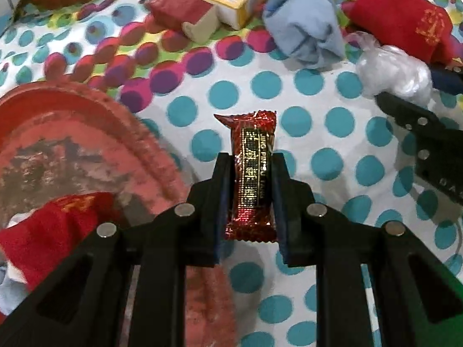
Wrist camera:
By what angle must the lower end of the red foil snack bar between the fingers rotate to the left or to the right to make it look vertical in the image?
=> Turn it right by 2°.
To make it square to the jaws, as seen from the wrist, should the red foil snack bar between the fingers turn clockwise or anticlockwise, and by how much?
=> Turn it anticlockwise by 3°.
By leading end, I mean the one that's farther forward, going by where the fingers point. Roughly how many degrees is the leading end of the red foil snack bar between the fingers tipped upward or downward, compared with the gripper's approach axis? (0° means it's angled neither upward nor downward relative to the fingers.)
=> Up by 52°.
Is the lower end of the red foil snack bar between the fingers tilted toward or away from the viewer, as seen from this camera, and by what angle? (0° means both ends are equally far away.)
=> Toward by 4°.
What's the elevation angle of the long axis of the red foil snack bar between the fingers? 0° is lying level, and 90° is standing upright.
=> 3°.
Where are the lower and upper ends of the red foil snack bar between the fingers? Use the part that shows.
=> <249, 241> and <254, 110>
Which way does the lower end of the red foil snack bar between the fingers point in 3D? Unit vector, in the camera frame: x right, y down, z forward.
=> [-0.06, 1.00, -0.07]
